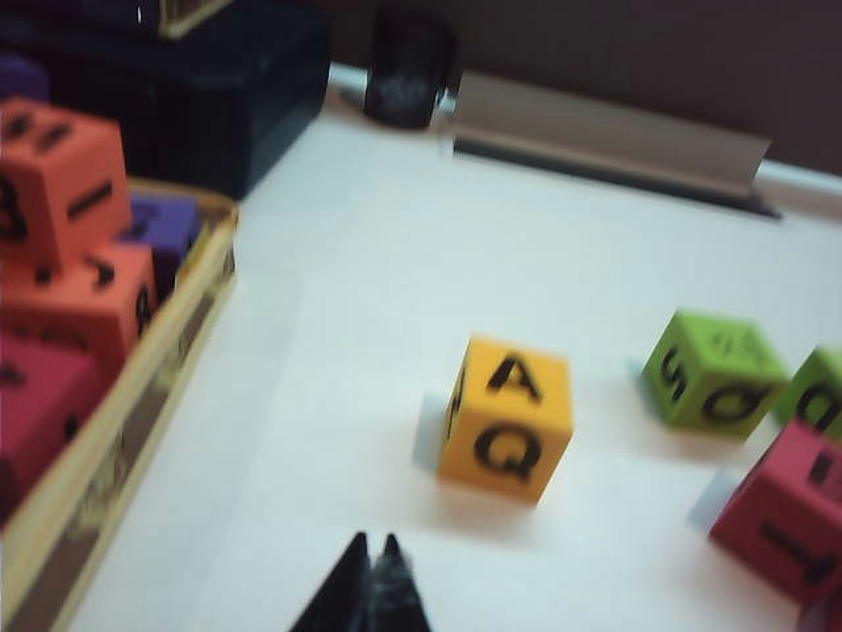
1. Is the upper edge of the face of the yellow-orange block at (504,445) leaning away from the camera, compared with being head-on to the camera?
no
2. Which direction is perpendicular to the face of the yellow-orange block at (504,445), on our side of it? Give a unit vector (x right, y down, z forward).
(-0.14, 0.56, -0.82)
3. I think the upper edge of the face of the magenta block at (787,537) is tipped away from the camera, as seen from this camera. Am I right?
no
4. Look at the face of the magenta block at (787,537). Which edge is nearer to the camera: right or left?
the right edge
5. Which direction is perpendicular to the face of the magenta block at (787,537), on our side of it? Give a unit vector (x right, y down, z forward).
(-0.67, 0.33, -0.67)
